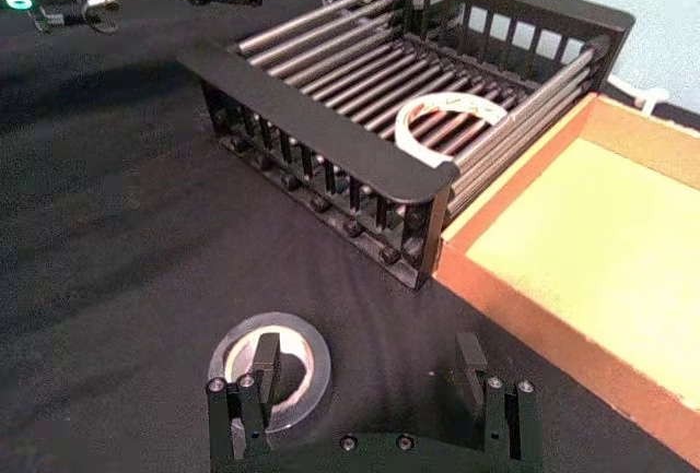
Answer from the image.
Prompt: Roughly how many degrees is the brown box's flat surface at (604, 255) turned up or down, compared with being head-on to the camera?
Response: 41° up

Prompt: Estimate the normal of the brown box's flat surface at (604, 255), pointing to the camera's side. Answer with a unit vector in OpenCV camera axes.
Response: [-0.03, -0.63, -0.77]

